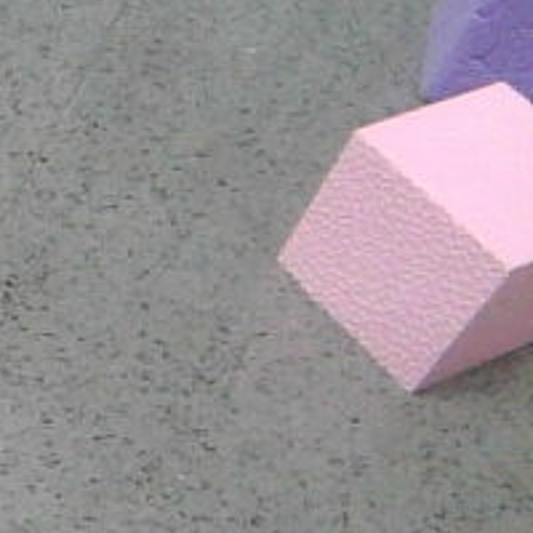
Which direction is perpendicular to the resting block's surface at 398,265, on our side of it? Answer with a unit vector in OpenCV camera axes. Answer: x=-0.68, y=0.29, z=-0.67
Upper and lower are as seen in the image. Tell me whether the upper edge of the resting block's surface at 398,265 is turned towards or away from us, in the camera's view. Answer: Towards
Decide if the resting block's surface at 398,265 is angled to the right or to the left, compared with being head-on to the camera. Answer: Left
